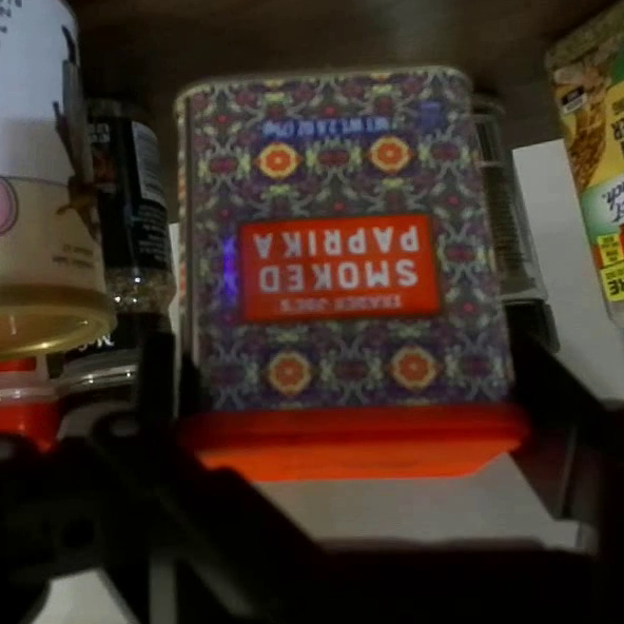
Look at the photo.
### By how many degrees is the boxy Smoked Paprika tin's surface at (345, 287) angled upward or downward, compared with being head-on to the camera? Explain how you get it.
Normal (right, down, forward): x=0.05, y=-0.34, z=-0.94
Result: 22 degrees up.

